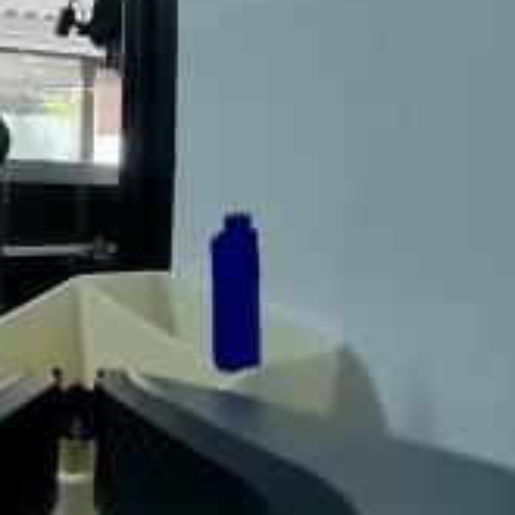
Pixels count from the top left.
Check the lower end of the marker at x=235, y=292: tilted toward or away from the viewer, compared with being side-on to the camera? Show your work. Ends: lower x=234, y=373; upper x=234, y=214
Axis, upper to lower (right, down, forward): [0.01, 0.98, 0.22]
Result: away from the viewer
